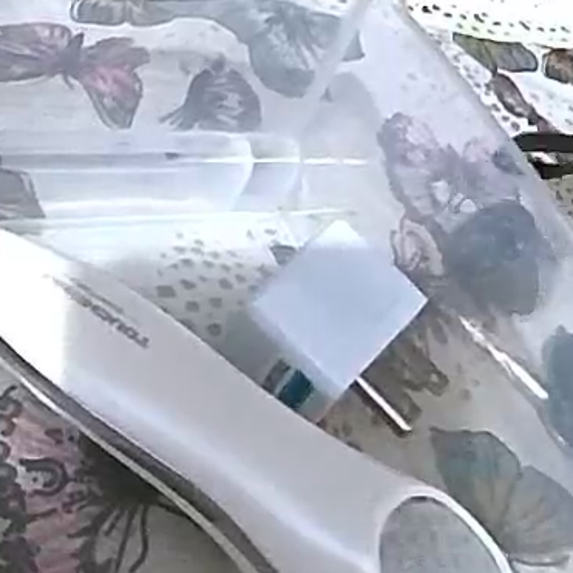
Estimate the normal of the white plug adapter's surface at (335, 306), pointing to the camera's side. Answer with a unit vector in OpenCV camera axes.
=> [0.23, -0.43, -0.87]
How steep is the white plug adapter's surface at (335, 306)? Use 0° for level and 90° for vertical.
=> 21°
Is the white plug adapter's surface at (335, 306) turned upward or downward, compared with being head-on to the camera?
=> Up
